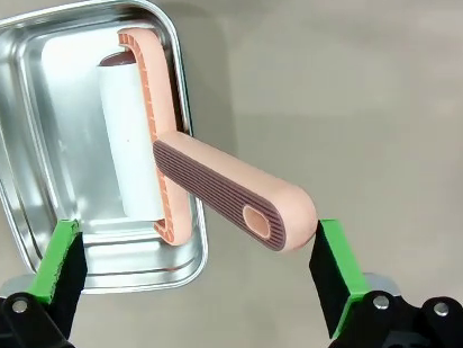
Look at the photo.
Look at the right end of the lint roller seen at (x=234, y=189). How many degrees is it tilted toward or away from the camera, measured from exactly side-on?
50 deg toward the camera
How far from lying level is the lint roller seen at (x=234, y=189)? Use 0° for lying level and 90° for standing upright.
58 deg
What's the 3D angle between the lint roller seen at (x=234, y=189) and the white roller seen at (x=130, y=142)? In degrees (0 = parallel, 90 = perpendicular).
83 deg
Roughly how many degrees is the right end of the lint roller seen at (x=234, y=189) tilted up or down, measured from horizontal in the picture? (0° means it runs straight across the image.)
31 deg down
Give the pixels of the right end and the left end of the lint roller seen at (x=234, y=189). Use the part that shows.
(x=313, y=235) and (x=155, y=141)
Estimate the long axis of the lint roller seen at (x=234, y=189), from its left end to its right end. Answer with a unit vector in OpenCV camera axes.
x=0.58, y=0.33, z=-0.74
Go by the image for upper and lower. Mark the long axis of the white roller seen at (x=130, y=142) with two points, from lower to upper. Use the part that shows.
(x=145, y=222) and (x=117, y=63)
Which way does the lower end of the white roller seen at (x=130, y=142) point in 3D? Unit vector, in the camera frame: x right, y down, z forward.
x=0.11, y=0.94, z=0.33
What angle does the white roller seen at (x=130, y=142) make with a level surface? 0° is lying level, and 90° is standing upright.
3 deg
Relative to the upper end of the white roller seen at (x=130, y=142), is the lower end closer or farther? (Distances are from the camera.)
farther
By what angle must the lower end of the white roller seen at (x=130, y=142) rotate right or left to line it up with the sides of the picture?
turn it 10 deg left
